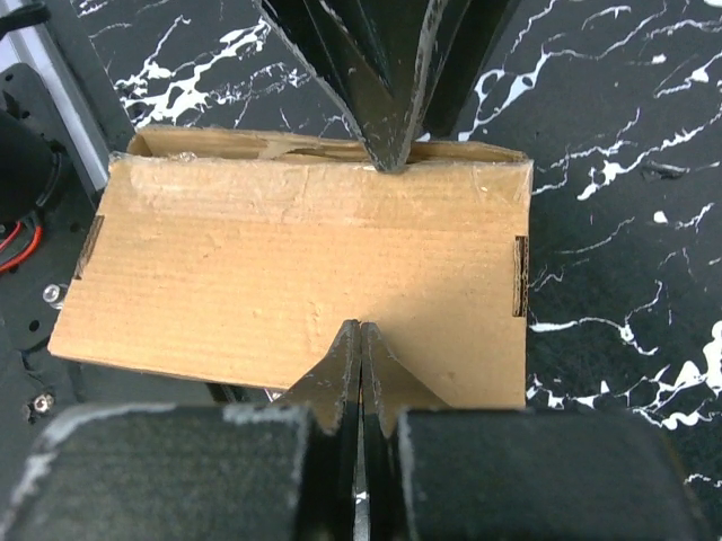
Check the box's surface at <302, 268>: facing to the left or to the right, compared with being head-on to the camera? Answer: To the left.
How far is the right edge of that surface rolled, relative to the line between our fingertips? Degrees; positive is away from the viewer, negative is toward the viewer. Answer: -11
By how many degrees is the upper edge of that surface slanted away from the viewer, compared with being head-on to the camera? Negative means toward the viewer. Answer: 21
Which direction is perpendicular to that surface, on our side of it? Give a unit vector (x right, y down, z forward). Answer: x=-0.20, y=-0.33, z=-0.92
